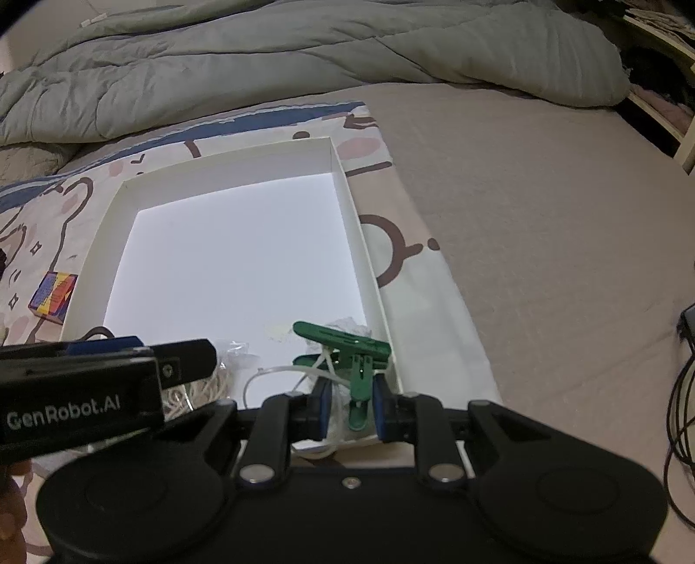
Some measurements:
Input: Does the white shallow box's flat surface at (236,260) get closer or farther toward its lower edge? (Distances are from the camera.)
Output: closer
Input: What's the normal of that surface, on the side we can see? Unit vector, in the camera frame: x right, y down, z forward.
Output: [-0.01, -0.59, -0.81]
